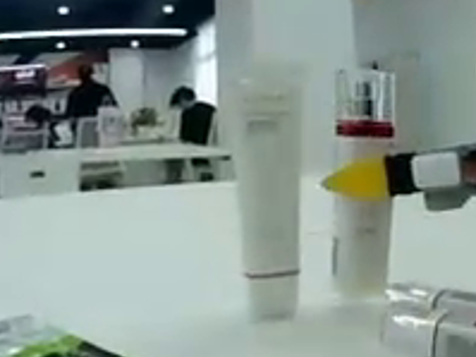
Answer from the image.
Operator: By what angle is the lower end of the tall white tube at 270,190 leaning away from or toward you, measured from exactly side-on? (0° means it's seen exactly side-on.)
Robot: Away by 7°.
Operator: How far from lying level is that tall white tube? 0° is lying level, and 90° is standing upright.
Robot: 88°.
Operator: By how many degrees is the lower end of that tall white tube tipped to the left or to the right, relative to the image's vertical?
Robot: Right by 1°.
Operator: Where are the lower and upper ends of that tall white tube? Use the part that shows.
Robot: 271,317 and 267,63
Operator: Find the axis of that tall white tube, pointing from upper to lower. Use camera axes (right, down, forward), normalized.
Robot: [0.02, 1.00, 0.09]
